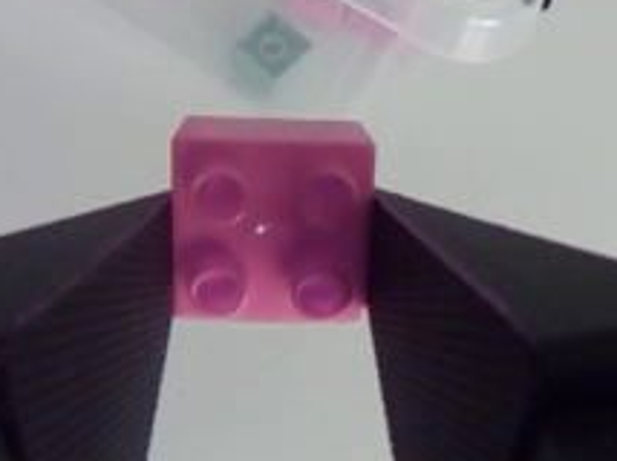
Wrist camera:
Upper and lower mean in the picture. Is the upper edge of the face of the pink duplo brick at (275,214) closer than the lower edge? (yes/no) yes
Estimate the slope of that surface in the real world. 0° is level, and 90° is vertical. 32 degrees
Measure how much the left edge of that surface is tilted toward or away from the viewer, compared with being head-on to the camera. toward by 1 degree
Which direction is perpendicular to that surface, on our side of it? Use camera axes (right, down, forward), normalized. (0.07, 0.31, -0.95)
